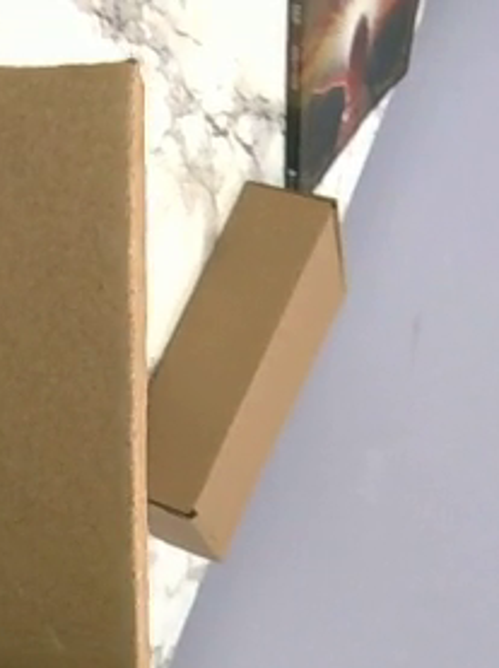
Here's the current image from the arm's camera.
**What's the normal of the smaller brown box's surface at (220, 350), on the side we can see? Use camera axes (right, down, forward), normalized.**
(-0.15, -0.46, -0.88)

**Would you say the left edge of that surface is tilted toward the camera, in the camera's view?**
no

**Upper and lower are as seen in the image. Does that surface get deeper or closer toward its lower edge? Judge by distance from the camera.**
closer

